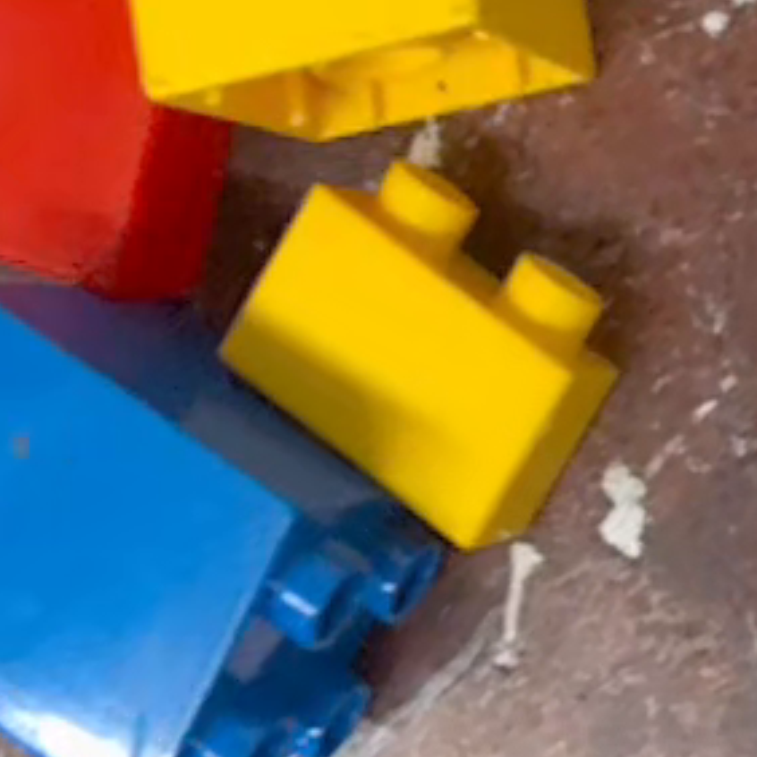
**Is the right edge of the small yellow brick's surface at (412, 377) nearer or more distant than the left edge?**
nearer

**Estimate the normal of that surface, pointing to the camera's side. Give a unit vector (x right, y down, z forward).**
x=-0.44, y=0.03, z=-0.90

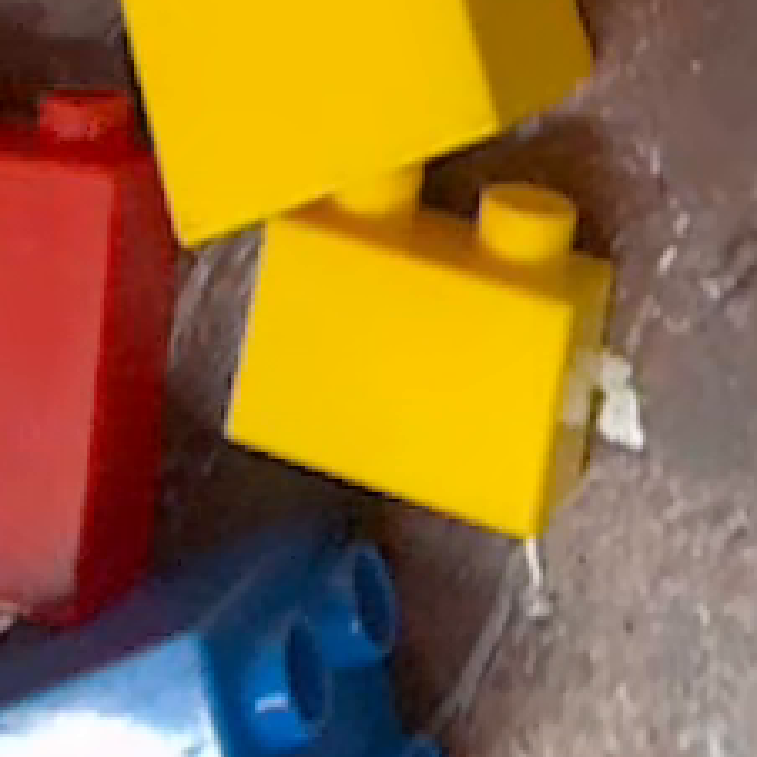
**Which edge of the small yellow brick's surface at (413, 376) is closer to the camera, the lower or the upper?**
upper

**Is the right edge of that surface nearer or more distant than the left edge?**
nearer

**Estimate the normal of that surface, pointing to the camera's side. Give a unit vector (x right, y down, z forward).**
x=-0.34, y=0.27, z=-0.90

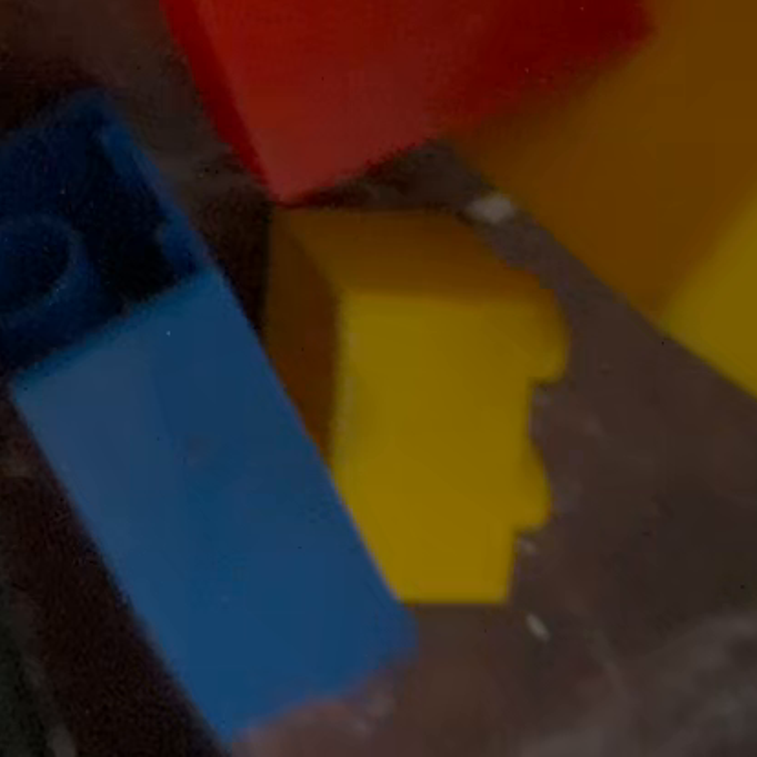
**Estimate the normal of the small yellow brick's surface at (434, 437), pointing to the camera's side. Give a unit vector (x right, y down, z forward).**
x=0.40, y=0.55, z=-0.73

